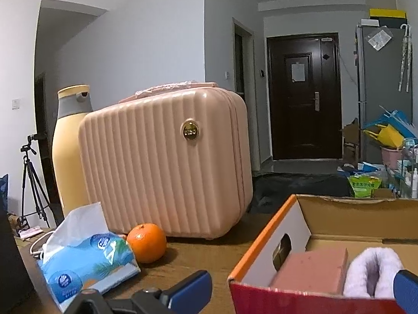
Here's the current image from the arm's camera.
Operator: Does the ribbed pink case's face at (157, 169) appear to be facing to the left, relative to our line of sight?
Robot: yes
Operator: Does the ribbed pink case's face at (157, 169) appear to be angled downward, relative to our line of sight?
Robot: yes
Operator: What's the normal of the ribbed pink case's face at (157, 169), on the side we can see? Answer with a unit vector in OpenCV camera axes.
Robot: [-0.39, 0.19, -0.90]
